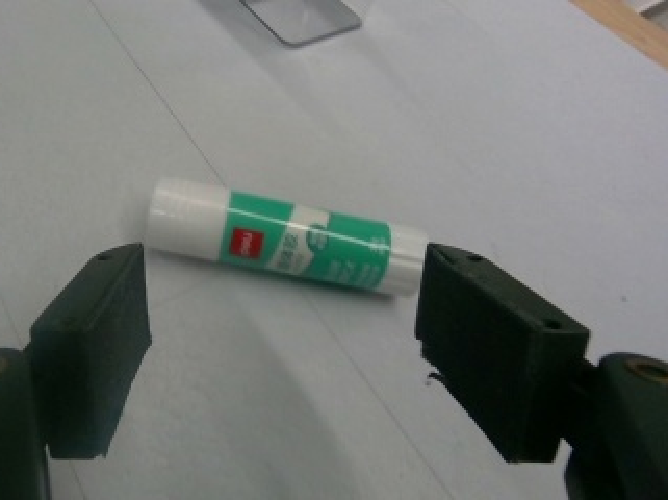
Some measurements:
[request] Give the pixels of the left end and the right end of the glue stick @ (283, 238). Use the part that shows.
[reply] (151, 209) and (421, 269)
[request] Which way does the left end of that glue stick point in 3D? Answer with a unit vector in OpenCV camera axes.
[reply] [-0.95, -0.21, -0.23]
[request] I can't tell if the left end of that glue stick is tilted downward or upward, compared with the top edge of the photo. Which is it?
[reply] Upward
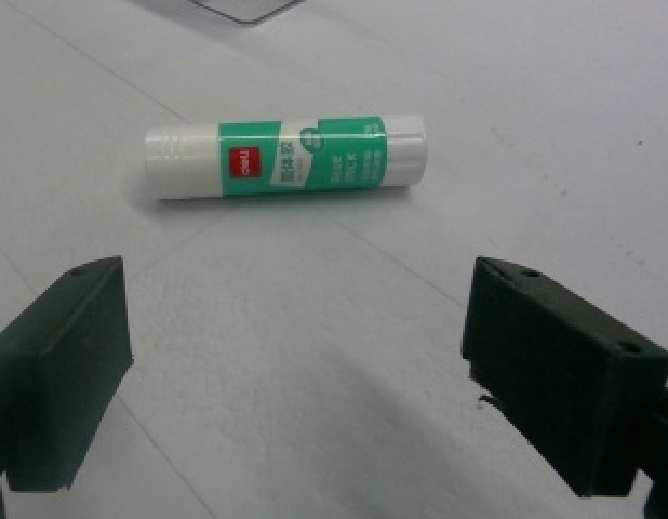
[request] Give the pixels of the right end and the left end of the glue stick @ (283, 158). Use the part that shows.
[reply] (426, 153) and (145, 163)
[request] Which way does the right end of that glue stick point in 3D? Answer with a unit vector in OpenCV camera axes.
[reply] [0.98, -0.04, 0.18]
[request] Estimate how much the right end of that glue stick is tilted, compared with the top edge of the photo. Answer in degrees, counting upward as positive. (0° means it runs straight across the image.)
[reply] 2
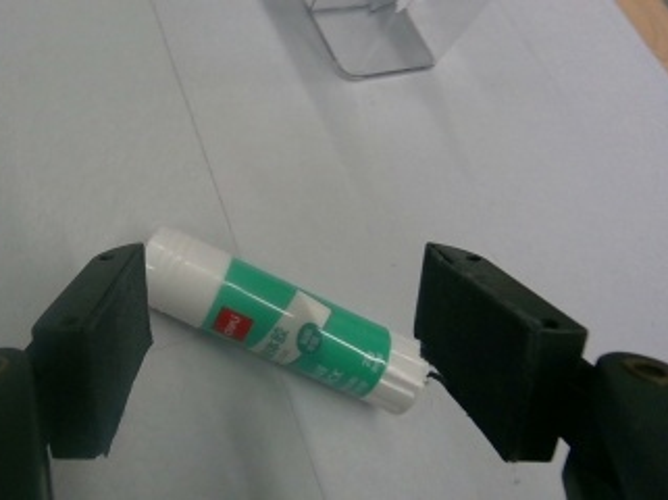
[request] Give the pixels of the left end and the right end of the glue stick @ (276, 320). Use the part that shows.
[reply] (142, 254) and (421, 390)
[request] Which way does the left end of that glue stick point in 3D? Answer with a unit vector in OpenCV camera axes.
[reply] [-0.87, -0.44, -0.21]
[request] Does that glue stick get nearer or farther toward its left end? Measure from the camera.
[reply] Nearer
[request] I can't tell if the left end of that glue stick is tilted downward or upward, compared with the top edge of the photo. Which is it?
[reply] Upward
